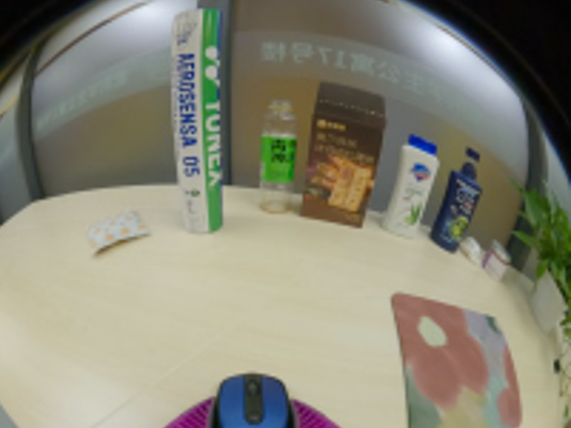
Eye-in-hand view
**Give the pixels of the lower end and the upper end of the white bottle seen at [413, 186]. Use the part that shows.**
[398, 234] and [424, 139]

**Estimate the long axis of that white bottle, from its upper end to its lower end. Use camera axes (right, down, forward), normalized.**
x=-0.10, y=0.90, z=0.42

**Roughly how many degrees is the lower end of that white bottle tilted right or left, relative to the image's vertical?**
Left by 15 degrees.

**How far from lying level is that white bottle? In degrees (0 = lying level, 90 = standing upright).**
89 degrees.

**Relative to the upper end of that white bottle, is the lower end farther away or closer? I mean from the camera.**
Farther away.

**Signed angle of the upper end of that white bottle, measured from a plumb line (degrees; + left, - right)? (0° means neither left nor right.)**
0

